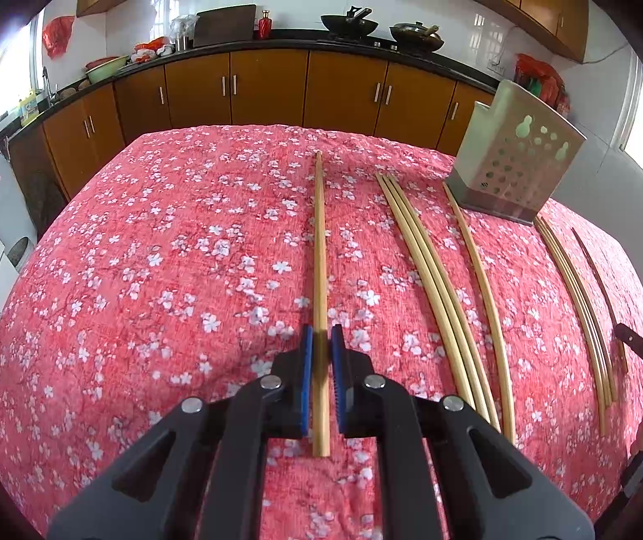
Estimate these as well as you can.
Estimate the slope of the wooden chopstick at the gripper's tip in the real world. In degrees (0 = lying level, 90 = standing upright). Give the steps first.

Ends: upper (319,151); lower (321,456)
Axis, lower to upper (right, down, forward): x=-0.01, y=-0.78, z=0.63
Up: x=0.11, y=-0.62, z=-0.78
Result: 0°.

